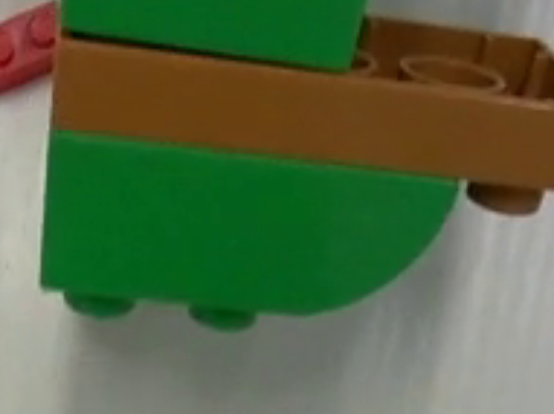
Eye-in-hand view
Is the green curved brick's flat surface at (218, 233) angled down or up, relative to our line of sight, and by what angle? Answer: Down by 21°.
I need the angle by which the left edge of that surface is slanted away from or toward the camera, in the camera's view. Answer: Toward by 5°.
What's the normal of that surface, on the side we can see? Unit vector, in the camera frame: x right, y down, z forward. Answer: (0.12, 0.35, -0.93)
